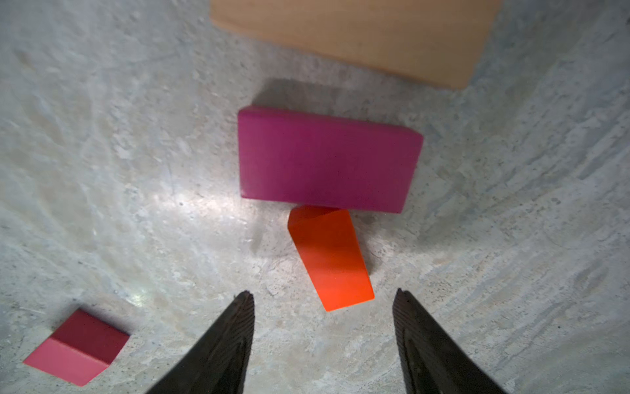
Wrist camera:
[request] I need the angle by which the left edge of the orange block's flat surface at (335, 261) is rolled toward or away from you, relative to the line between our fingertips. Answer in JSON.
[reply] {"direction": "toward", "degrees": 5}
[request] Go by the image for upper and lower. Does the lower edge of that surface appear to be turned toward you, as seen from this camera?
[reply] Nope.
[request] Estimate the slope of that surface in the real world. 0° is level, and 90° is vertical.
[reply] 1°.
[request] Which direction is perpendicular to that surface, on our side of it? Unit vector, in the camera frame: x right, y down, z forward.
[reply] (0.06, 0.44, -0.90)
